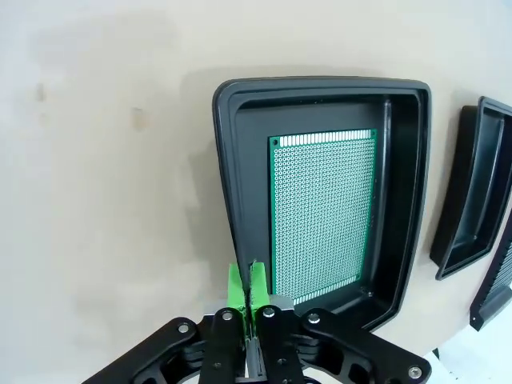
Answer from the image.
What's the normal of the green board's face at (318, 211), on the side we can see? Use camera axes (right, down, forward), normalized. x=0.38, y=0.29, z=-0.88
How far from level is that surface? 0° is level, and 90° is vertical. 4 degrees
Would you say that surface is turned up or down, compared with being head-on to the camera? Down
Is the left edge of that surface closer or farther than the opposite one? Closer
